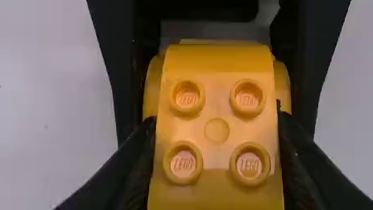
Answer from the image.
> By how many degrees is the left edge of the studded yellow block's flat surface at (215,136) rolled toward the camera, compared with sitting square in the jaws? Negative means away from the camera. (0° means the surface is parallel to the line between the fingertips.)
1
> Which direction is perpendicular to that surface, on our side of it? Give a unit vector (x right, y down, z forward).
[-0.07, -0.22, -0.97]
